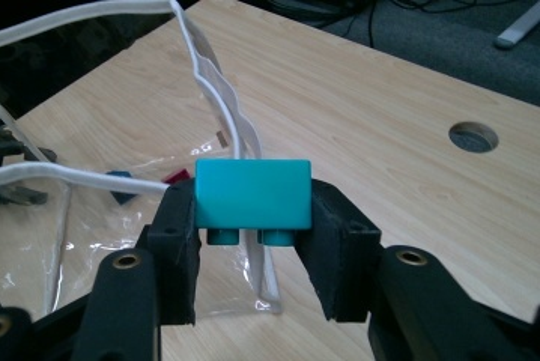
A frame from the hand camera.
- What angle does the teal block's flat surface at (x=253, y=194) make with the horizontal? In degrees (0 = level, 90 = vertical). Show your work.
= Normal (right, down, forward): x=0.10, y=-0.11, z=-0.99
Up: x=-0.04, y=-0.56, z=-0.83
Result: 29 degrees
